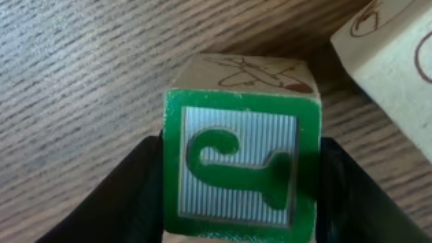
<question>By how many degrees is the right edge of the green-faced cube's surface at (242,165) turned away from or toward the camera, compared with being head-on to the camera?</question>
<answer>toward by 5°</answer>
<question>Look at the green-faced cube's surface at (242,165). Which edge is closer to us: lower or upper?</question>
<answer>upper</answer>
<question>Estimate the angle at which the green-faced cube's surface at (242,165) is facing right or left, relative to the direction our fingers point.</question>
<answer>left by 5°</answer>
